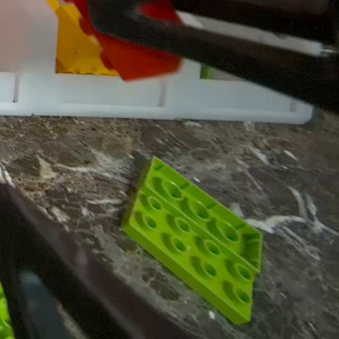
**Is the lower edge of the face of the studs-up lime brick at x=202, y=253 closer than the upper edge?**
yes

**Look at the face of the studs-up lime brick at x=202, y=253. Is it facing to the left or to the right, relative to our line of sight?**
right

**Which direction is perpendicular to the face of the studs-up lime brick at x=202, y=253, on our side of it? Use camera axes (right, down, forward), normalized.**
[0.60, -0.52, -0.61]

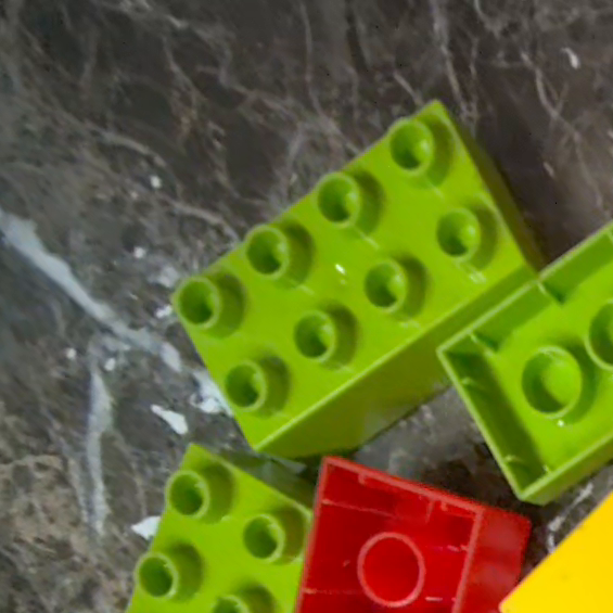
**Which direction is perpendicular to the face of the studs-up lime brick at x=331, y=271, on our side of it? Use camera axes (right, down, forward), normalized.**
[-0.60, -0.26, -0.76]

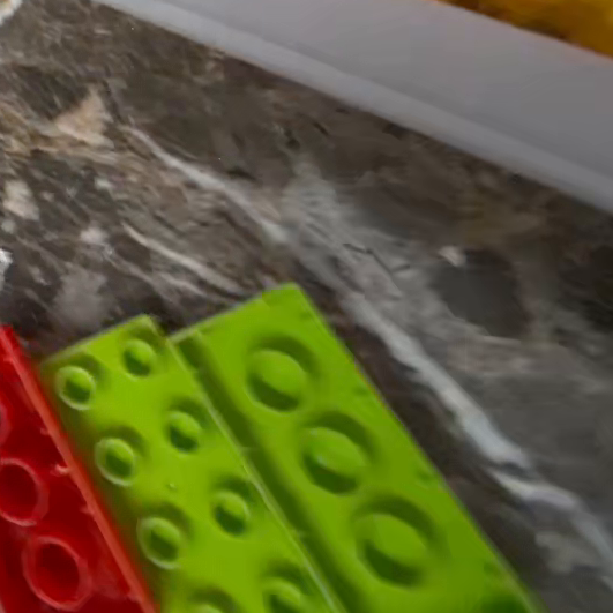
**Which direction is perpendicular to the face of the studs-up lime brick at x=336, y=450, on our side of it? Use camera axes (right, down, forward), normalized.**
[0.07, 0.00, -1.00]

